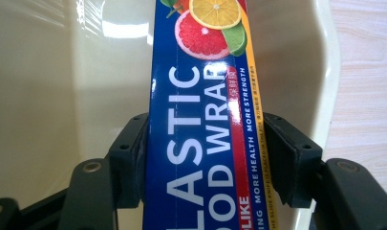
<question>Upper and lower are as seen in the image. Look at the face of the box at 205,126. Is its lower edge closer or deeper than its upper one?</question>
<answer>closer</answer>
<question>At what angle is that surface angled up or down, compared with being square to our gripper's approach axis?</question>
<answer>33 deg up</answer>
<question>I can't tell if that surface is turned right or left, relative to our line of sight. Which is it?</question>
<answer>right</answer>
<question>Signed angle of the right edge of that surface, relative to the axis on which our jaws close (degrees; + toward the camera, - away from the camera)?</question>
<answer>-4</answer>
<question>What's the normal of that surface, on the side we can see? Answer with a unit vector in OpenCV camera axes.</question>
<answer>[0.10, -0.26, -0.96]</answer>
